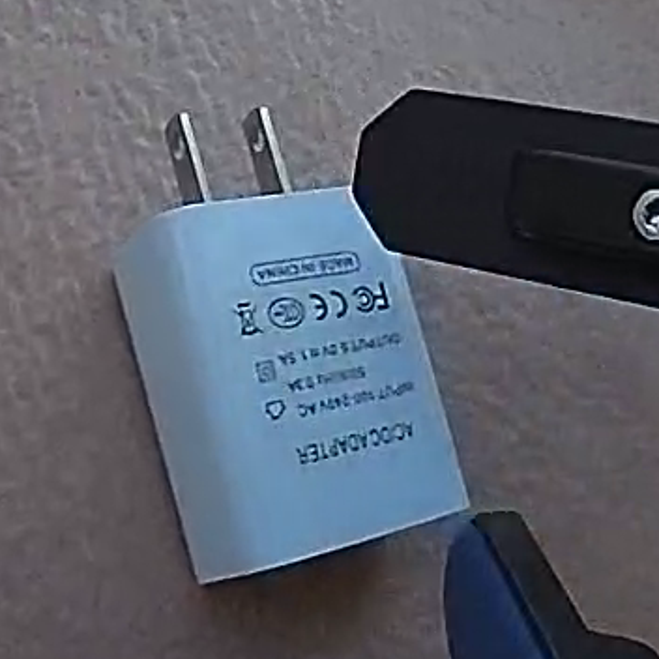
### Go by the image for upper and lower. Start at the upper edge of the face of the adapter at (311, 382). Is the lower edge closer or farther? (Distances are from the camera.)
Closer

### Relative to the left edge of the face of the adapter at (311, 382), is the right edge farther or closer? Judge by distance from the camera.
Farther

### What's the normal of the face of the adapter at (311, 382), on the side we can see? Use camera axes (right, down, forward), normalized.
[0.47, -0.25, -0.85]

